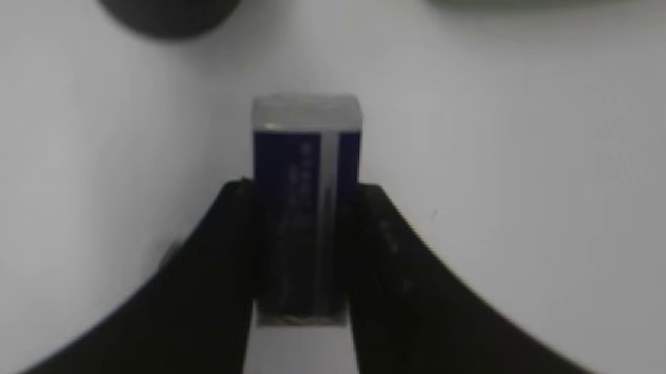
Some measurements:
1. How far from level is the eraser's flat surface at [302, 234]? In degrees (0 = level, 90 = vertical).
27 degrees
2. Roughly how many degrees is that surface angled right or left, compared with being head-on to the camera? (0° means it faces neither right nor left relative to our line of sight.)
right by 2 degrees
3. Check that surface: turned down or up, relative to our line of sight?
down
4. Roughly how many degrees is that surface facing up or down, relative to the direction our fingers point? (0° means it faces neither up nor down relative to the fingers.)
up by 4 degrees
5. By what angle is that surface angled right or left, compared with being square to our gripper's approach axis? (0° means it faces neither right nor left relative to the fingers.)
right by 1 degree
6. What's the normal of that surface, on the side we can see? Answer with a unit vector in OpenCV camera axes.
(0.08, 0.48, -0.88)
